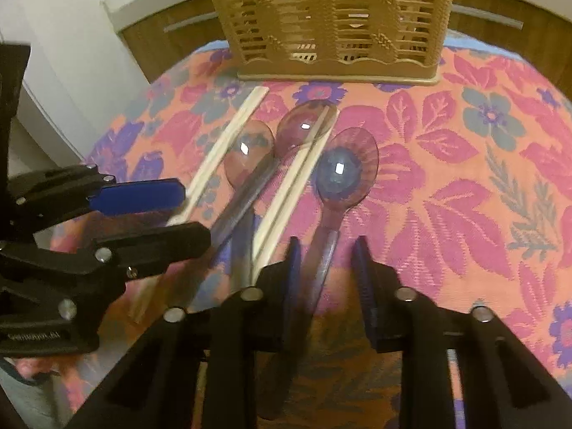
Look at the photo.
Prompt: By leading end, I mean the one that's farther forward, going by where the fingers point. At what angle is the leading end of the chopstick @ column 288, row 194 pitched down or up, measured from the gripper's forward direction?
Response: 46° up

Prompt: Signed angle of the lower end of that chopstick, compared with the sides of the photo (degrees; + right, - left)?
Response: -26

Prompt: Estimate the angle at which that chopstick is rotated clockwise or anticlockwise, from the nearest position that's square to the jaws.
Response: 26° clockwise

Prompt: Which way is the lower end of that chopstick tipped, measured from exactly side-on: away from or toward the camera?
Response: Toward

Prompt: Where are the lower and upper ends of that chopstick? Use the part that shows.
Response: column 248, row 282 and column 331, row 108

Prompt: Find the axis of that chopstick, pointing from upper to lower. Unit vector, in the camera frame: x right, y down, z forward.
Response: [-0.40, 0.86, -0.30]

